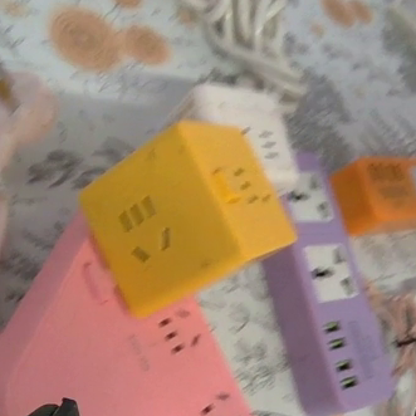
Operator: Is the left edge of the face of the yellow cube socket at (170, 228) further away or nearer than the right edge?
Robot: Further away
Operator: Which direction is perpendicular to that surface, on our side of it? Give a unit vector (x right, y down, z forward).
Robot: x=-0.47, y=0.07, z=-0.88
